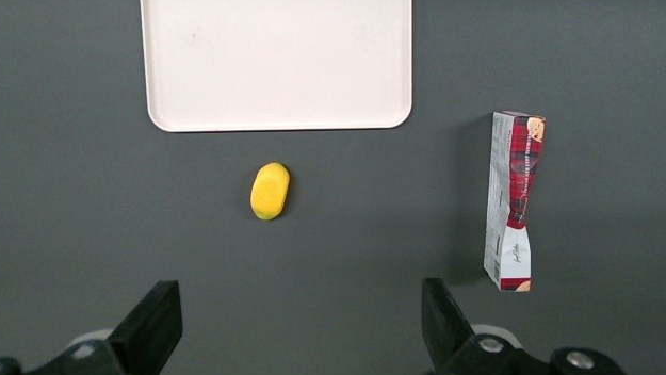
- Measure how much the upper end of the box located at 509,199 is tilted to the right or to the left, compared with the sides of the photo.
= 5° right
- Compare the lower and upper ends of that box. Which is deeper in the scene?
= Lower
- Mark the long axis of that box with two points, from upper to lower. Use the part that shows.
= 517,111 and 500,289
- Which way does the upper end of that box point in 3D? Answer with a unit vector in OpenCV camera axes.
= [0.02, -0.97, -0.25]
